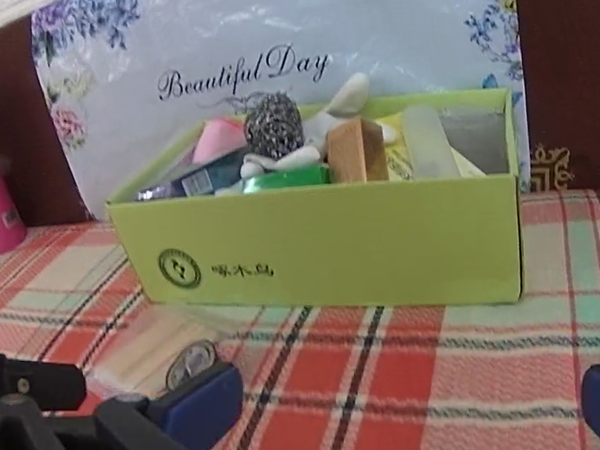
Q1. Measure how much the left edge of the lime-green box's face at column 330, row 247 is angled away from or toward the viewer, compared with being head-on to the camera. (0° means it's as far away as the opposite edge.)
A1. 18 degrees away.

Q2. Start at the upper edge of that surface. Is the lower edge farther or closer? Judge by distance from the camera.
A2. Farther.

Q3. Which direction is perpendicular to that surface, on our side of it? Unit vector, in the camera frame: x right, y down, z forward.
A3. (-0.30, 0.55, -0.78)

